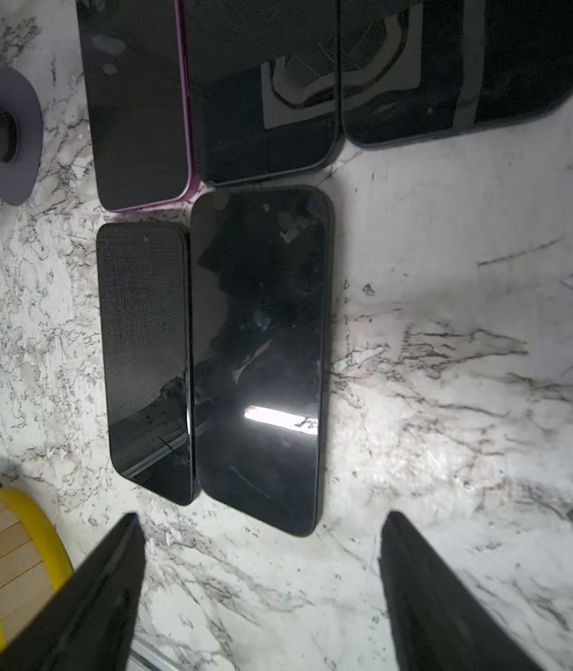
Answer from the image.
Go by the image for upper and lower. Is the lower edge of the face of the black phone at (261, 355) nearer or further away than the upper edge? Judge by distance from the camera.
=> further away
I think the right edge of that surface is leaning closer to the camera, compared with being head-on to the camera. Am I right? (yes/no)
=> yes
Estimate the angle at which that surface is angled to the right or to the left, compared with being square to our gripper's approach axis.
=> to the left by 34 deg
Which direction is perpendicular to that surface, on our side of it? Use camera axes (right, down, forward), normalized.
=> [-0.47, 0.19, -0.86]
